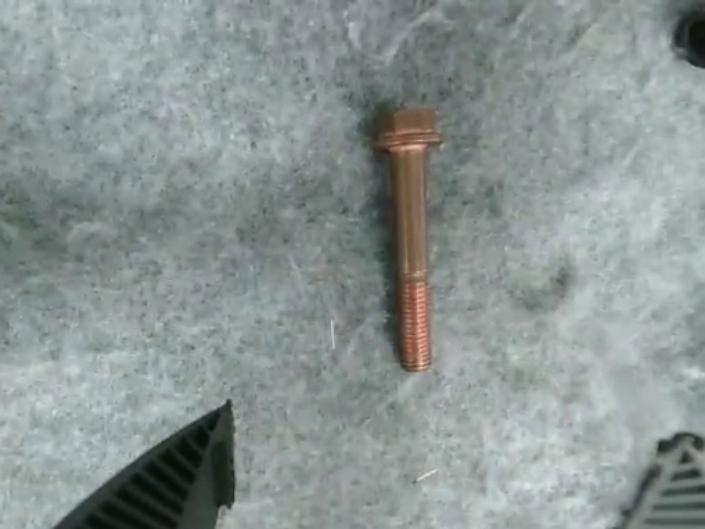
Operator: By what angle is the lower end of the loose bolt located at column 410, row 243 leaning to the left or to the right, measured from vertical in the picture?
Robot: 2° right
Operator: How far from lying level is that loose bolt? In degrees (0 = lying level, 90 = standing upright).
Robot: 6°
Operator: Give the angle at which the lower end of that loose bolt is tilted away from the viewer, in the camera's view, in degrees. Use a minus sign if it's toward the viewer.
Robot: 5
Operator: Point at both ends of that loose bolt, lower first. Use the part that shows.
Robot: column 414, row 371 and column 406, row 107
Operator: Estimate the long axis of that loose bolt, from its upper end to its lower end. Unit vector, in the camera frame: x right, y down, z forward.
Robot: x=0.06, y=0.99, z=0.11
